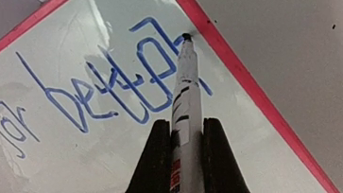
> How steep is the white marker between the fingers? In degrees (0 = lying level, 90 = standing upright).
30 deg
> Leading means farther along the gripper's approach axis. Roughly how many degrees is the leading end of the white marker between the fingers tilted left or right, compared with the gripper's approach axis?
0 deg
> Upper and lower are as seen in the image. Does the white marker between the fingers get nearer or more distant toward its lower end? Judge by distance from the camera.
nearer
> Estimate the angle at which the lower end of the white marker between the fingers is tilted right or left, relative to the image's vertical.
0 deg
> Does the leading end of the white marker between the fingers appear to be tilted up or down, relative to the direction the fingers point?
down
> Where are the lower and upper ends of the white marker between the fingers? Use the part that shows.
(187, 192) and (188, 33)
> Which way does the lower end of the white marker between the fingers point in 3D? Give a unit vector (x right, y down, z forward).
x=-0.05, y=0.55, z=-0.83
